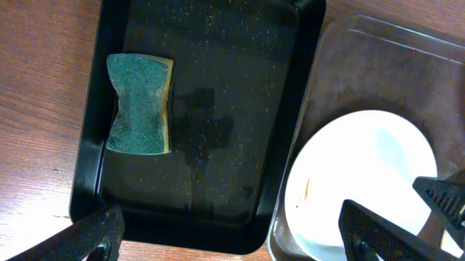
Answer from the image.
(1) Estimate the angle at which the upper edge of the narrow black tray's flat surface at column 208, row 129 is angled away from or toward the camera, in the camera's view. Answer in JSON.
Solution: {"direction": "toward", "degrees": 7}
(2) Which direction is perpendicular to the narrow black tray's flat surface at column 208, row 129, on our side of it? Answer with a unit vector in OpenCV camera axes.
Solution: (0.14, 0.12, -0.98)
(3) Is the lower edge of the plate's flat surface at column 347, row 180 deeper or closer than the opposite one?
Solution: deeper
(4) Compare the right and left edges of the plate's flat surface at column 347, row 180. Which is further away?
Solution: the right edge
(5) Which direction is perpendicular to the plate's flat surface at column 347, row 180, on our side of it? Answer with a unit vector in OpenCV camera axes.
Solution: (0.13, 0.13, -0.98)
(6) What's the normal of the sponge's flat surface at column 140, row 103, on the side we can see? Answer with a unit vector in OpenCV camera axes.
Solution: (0.21, 0.20, -0.96)
